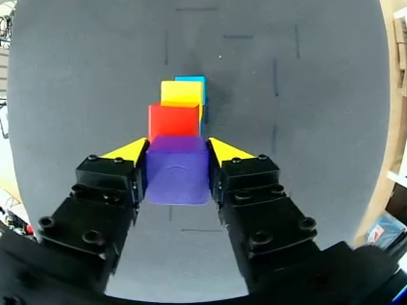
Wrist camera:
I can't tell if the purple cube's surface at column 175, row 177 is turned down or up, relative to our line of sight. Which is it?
down

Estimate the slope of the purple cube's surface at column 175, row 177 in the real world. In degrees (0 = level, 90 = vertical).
10°

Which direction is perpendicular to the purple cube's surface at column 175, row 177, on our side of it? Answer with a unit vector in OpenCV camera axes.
x=0.06, y=0.44, z=-0.90

